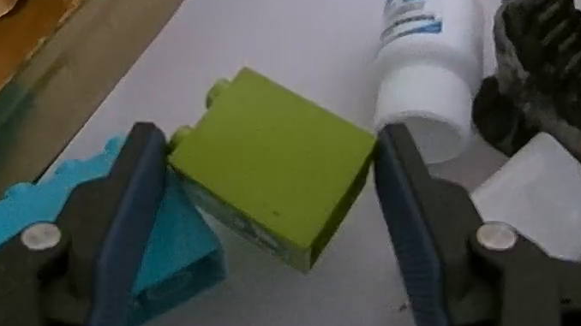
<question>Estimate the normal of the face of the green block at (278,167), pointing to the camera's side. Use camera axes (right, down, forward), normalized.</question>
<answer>[-0.05, -0.39, -0.92]</answer>
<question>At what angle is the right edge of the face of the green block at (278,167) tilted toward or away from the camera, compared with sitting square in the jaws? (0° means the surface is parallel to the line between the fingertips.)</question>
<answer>6° toward</answer>
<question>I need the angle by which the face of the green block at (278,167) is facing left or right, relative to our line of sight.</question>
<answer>4° left</answer>
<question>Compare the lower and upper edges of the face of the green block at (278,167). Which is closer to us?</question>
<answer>lower</answer>
